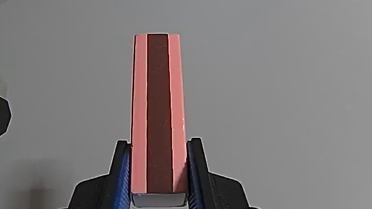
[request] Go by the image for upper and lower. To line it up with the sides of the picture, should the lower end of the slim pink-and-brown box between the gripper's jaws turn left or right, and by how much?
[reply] 0°
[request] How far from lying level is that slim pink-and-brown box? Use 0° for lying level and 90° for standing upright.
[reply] 8°
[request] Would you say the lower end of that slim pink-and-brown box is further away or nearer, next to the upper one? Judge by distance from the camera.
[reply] nearer
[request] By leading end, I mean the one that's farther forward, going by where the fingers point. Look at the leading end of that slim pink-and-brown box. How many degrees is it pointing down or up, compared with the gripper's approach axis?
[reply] 39° up
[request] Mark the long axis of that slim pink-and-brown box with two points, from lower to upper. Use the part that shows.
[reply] (159,207) and (158,33)
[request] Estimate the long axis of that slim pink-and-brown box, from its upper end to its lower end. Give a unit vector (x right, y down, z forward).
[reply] [0.04, 0.87, -0.50]
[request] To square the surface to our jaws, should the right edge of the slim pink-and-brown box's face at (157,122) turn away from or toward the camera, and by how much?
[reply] 0°
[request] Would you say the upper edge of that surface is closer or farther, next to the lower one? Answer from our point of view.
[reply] farther
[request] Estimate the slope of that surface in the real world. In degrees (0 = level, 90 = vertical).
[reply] 14°
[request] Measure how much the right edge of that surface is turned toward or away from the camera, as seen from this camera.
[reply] 0°
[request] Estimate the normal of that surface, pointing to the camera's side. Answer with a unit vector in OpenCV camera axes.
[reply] [0.07, -0.50, -0.86]
